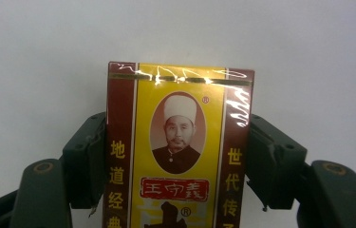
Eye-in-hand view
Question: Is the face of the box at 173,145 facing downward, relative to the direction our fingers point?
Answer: No

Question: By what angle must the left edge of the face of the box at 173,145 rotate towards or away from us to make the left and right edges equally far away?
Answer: Turn it away from us by 4°

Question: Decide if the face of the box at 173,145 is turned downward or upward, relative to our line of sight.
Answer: Down

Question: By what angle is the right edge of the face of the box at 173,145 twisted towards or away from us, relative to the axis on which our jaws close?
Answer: Towards by 1°

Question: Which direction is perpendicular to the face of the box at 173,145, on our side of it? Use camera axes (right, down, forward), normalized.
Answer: x=0.09, y=0.14, z=-0.99

